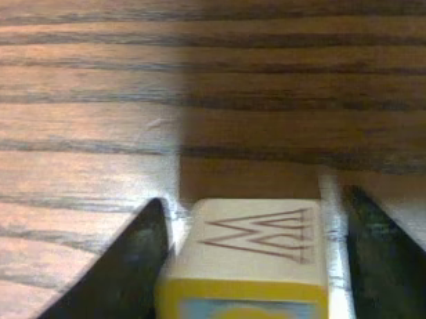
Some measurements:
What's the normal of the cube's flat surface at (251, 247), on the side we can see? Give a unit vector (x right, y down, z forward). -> (-0.02, -0.92, -0.38)
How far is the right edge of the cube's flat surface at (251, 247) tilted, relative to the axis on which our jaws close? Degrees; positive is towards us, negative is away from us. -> 1
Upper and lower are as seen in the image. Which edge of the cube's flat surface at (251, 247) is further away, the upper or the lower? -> upper
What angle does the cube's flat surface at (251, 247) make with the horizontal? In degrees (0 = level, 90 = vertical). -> 88 degrees
